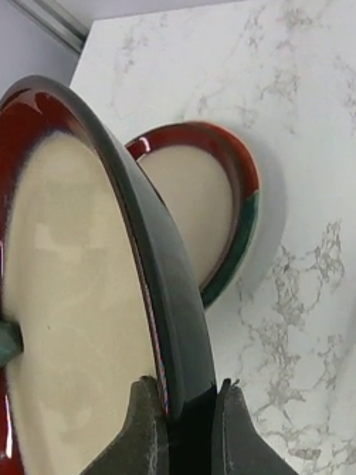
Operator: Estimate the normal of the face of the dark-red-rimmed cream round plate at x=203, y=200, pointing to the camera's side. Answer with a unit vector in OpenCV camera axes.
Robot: [-0.62, -0.29, -0.73]
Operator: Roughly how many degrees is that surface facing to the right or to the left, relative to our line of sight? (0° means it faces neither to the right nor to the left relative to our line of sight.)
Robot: To the left by 38 degrees.
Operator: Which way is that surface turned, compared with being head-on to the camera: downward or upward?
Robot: Upward.
